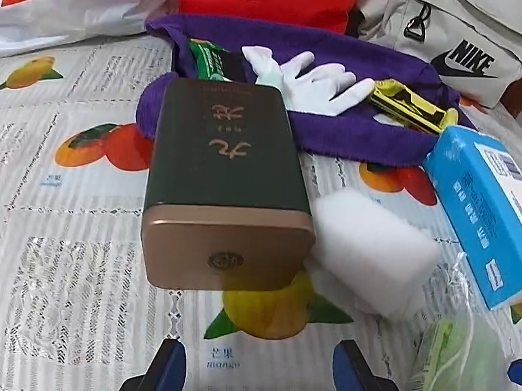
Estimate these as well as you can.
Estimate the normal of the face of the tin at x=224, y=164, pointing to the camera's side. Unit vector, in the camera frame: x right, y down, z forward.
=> x=0.19, y=-0.64, z=-0.74
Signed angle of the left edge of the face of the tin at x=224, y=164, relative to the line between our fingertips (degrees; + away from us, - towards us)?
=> -10
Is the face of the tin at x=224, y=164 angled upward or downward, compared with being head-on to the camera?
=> Upward.
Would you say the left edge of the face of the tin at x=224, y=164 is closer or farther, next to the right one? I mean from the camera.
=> Closer.
